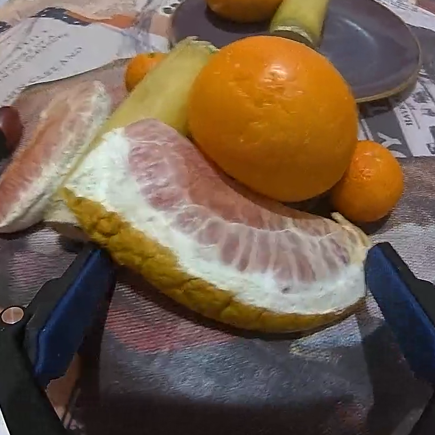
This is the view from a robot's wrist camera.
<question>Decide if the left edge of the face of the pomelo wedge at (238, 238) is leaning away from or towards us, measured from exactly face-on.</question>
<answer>towards us</answer>
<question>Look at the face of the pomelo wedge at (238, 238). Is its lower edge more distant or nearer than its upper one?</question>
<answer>nearer</answer>
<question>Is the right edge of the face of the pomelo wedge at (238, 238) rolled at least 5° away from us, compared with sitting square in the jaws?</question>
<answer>yes</answer>
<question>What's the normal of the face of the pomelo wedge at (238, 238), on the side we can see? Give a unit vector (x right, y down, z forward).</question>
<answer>x=0.28, y=-0.45, z=-0.85</answer>
